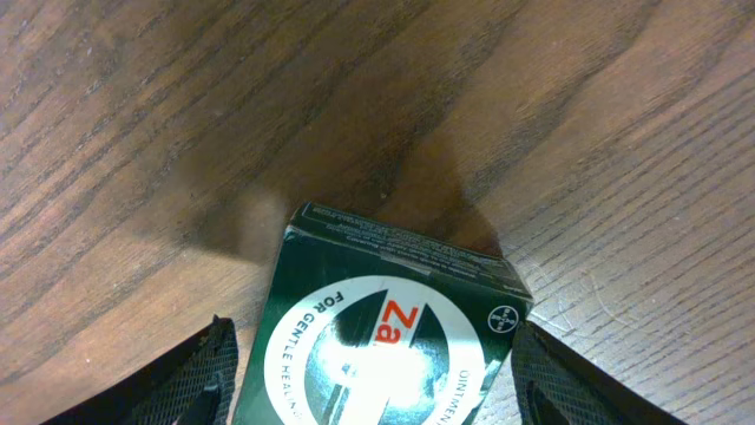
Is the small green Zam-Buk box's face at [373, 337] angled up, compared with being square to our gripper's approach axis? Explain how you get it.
Normal (right, down, forward): [0.01, 0.24, -0.97]
Fingers: [0.00, -0.42, 0.91]
Result: Yep.
